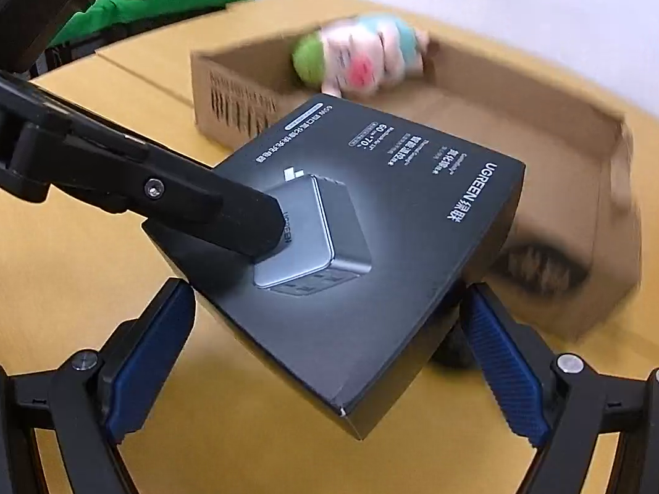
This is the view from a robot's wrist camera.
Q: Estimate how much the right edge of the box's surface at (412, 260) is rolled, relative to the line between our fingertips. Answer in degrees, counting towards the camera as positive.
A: 6
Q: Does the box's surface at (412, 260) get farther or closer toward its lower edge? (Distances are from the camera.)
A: Closer.
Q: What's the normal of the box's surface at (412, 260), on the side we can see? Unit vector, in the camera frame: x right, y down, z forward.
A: x=-0.10, y=-0.54, z=-0.84
